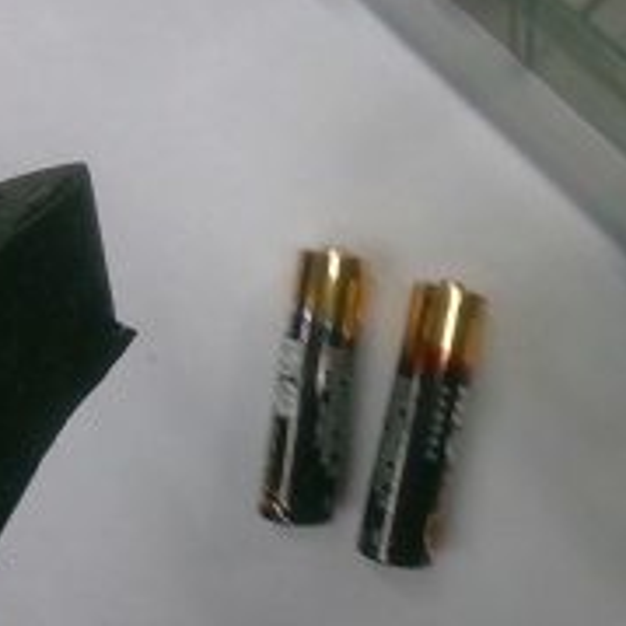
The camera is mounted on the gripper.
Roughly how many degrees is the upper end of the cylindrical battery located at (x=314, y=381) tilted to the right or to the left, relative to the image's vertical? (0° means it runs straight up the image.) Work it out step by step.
Ends: upper (x=333, y=248); lower (x=293, y=524)
Result: 8° right

